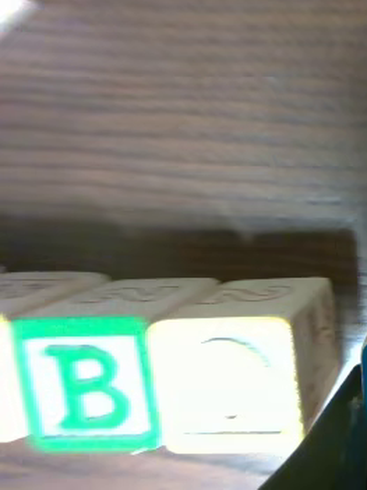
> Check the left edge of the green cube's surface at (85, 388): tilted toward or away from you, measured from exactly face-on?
Away.
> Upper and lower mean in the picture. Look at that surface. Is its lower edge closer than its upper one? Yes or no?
No.
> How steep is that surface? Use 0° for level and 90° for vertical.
1 degree.
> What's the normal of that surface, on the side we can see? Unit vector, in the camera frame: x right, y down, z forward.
x=-0.51, y=0.19, z=-0.84
